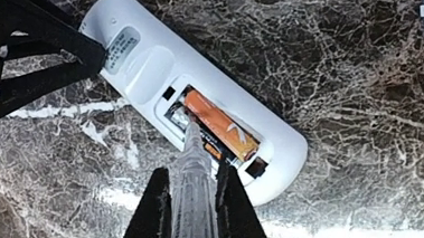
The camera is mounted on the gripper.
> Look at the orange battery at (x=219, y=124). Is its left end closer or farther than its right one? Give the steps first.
Ends: left (x=187, y=93); right (x=252, y=155)
Axis, right to left (right, down, forward): [-0.70, -0.68, 0.21]
Result: Farther.
